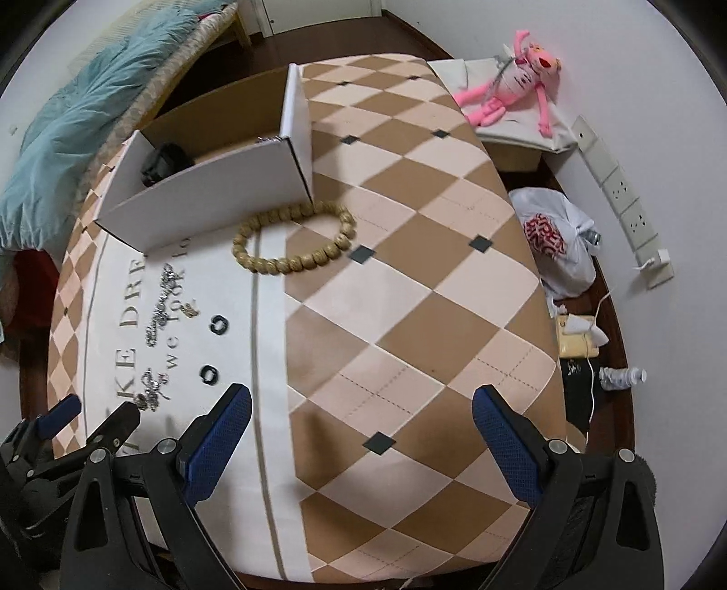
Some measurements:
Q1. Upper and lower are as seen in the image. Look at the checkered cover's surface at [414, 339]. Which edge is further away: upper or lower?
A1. Upper.

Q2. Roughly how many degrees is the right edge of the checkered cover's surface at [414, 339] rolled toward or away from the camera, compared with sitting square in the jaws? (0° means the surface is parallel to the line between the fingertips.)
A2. Toward by 5°.

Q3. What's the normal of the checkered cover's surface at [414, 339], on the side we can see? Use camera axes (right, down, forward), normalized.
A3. (-0.08, -0.32, -0.94)

